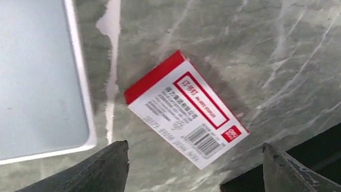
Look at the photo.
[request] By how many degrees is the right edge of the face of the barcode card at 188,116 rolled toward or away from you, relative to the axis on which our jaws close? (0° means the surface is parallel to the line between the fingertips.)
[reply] away by 19 degrees
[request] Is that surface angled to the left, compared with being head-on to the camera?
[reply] no
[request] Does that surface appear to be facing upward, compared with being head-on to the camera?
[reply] no
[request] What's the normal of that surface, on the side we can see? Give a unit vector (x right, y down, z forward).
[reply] x=0.23, y=0.52, z=-0.82
